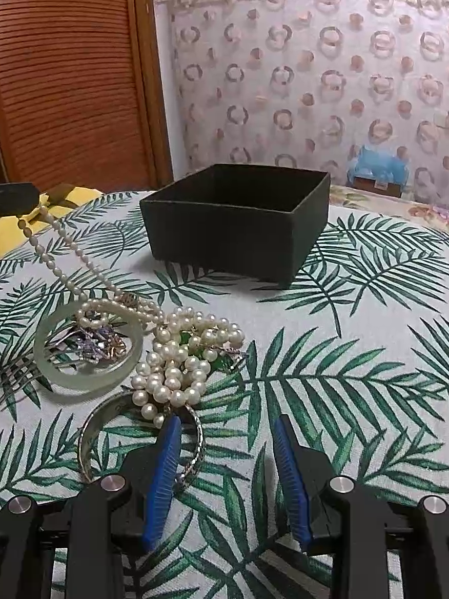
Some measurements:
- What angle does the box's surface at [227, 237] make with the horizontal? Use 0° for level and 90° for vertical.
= 89°
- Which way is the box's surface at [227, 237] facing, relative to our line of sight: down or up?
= Down
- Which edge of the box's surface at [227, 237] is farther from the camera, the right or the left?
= Left
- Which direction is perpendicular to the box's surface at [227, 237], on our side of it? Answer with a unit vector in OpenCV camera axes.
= [-0.46, 0.58, -0.67]
